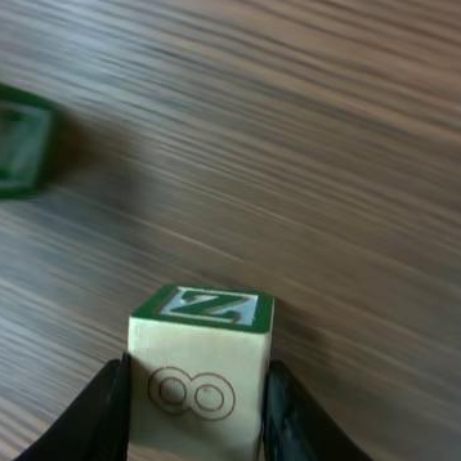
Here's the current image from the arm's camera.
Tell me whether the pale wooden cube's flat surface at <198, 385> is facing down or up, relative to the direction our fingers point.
up
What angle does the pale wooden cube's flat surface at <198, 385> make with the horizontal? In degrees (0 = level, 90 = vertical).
3 degrees
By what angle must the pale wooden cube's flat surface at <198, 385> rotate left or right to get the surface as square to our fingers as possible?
turn it right by 11 degrees
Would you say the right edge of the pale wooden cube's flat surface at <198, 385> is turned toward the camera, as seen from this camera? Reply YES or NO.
YES
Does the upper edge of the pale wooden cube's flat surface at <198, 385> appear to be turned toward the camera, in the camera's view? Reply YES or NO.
YES
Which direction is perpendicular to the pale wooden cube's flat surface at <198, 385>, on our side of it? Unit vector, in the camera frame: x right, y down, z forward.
x=-0.11, y=0.09, z=-0.99
